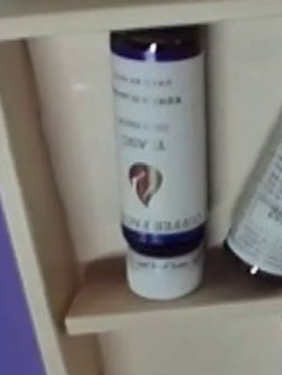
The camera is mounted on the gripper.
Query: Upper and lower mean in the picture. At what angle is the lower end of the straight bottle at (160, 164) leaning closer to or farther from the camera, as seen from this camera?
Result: 24° farther from the camera
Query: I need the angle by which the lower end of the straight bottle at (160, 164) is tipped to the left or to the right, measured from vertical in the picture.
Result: 2° to the right
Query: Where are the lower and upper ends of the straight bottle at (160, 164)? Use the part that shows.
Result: (164, 300) and (156, 25)
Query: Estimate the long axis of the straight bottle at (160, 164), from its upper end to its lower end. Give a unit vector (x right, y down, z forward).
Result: (0.03, 0.91, 0.42)
